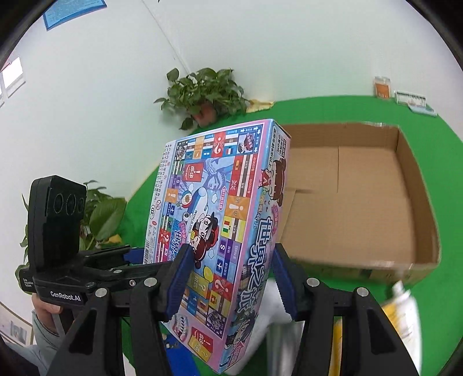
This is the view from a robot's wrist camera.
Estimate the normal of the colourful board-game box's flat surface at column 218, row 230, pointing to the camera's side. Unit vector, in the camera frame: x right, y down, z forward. [-0.63, -0.20, -0.75]
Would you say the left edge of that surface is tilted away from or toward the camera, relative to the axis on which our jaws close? Away
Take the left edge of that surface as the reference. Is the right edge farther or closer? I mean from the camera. Closer
